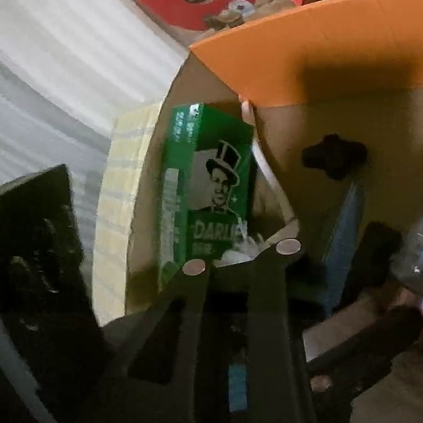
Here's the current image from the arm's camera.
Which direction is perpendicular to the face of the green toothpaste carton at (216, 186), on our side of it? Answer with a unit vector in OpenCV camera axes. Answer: (0.61, 0.07, -0.79)
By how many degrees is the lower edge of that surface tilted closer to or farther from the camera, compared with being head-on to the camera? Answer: Farther by 2 degrees.
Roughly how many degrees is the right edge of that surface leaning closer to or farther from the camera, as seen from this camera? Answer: Farther by 38 degrees.
